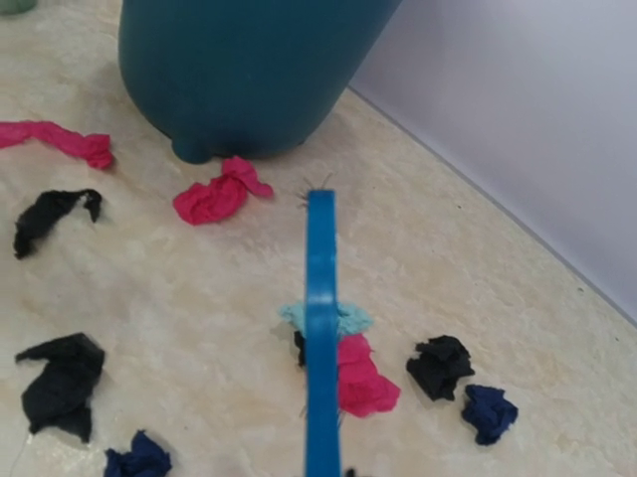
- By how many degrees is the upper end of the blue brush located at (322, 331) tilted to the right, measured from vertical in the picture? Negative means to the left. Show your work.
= Ends: upper (321, 190); lower (323, 476)
Result: 0
